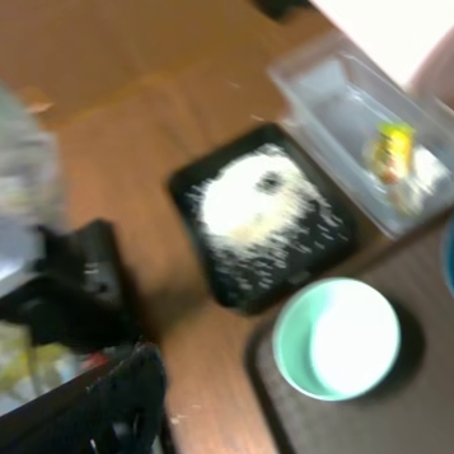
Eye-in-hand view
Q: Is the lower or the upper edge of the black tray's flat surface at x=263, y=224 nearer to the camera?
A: the lower edge
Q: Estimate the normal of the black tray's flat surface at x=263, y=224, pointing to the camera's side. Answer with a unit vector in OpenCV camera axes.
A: x=-0.41, y=-0.58, z=-0.70
